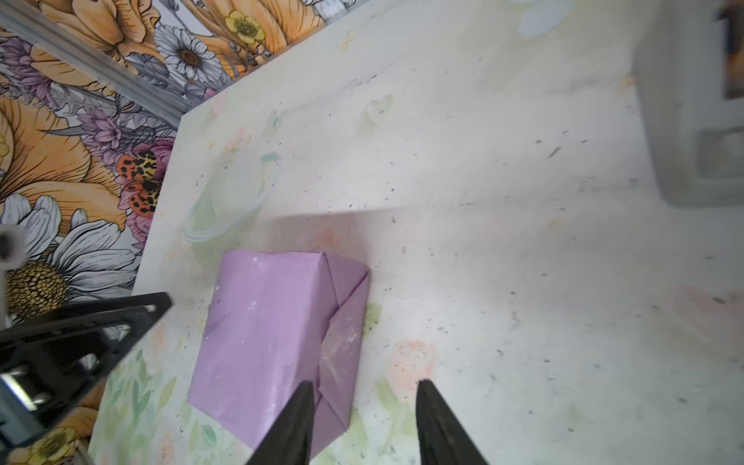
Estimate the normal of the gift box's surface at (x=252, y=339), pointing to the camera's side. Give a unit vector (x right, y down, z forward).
[-0.50, -0.29, -0.81]
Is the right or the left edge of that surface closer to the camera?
Right
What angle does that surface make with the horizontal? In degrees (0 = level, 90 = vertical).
1°
